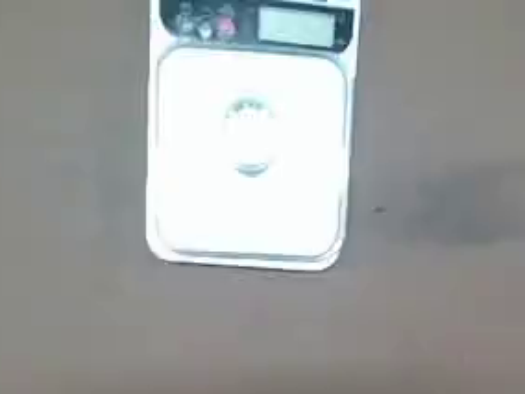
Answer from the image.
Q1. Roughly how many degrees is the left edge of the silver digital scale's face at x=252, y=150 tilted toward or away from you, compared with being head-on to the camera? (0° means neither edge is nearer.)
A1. away from me by 2°

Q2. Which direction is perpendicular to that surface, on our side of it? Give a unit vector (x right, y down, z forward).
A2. (-0.01, -0.07, -1.00)

